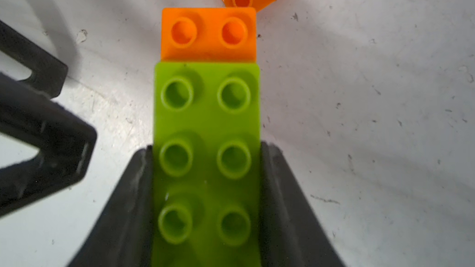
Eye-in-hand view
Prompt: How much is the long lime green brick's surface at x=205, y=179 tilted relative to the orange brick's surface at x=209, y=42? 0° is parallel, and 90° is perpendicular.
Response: 2°

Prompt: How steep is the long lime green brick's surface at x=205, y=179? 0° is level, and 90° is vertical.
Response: 4°

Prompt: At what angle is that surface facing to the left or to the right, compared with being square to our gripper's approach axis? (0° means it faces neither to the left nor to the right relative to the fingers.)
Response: 0°

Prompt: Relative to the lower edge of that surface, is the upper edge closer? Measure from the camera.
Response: Yes

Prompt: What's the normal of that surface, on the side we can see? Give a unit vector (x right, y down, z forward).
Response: (0.07, 0.37, -0.93)

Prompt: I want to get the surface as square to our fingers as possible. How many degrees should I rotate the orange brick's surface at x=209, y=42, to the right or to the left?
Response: Turn it right by 2°

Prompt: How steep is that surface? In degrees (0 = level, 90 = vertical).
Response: 2°

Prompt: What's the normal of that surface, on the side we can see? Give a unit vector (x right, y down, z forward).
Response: (0.05, 0.35, -0.94)

